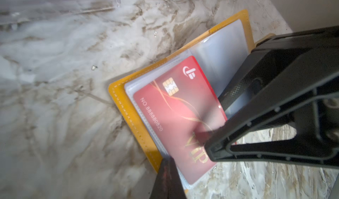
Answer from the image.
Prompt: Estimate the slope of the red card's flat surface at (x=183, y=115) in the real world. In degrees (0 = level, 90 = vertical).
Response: 20 degrees

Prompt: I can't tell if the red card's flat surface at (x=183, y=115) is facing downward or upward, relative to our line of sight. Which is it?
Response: downward

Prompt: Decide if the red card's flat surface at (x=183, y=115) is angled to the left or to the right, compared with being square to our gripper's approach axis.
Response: to the right

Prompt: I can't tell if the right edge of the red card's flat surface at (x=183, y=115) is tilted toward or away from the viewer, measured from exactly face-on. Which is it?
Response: away from the viewer

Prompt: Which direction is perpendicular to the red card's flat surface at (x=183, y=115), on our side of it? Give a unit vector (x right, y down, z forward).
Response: (0.19, 0.08, -0.98)

